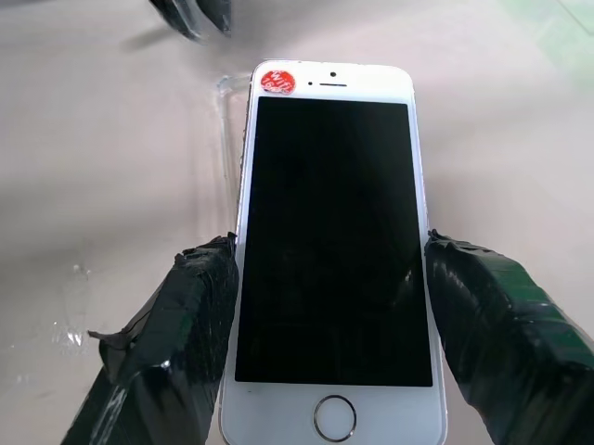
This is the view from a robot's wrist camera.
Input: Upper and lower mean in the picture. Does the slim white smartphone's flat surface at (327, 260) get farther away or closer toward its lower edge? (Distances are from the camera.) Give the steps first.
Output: Normal (right, down, forward): [0.02, -0.38, -0.92]
Result: Closer.
